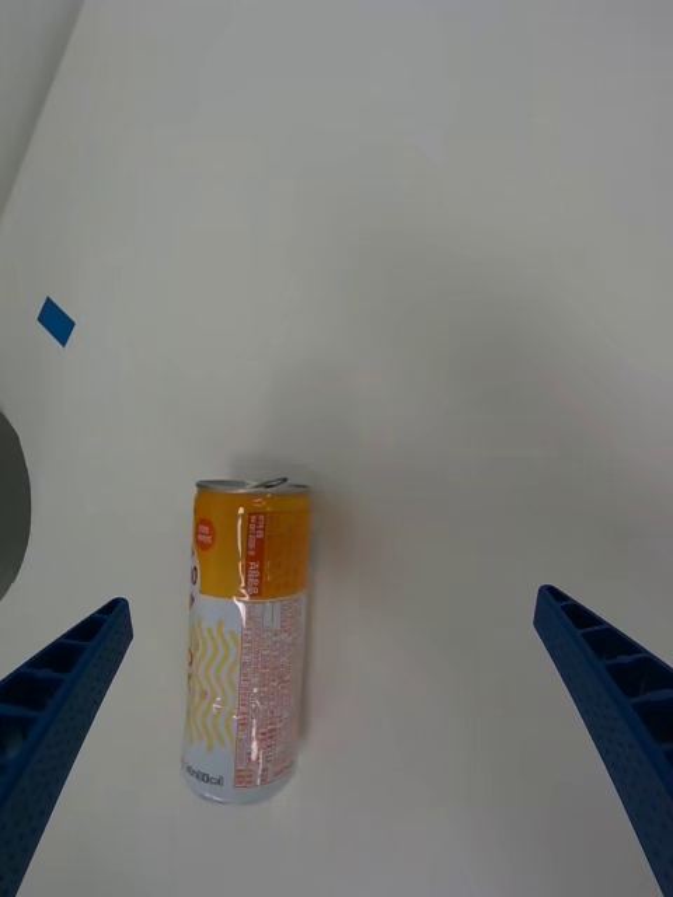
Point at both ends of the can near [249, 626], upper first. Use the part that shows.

[262, 476] and [234, 802]

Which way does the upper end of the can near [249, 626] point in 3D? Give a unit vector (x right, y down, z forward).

[0.09, -1.00, 0.01]

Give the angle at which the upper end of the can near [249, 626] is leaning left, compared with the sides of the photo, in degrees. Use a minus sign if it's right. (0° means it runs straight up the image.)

-5

